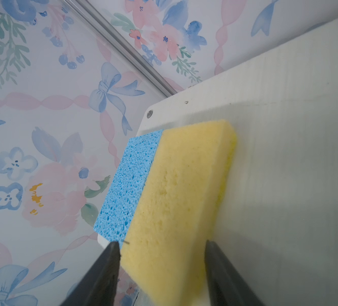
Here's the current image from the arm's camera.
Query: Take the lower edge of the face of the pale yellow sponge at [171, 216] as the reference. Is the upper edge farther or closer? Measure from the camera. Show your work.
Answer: Normal (right, down, forward): x=-0.66, y=-0.42, z=-0.62
Result: Farther.
